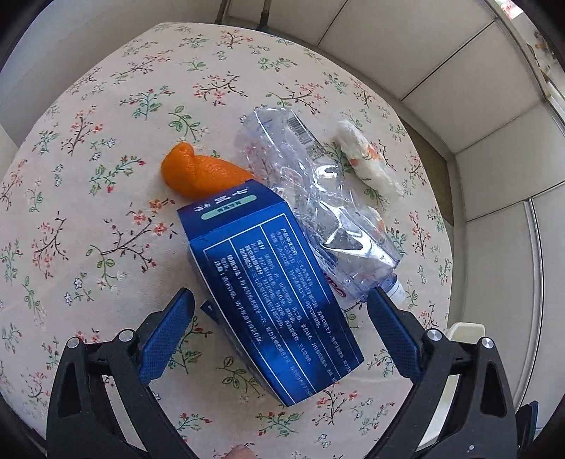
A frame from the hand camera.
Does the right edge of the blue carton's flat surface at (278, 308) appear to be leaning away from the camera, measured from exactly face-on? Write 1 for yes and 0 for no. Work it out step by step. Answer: Normal (right, down, forward): [0.32, -0.21, -0.93]
Result: 1
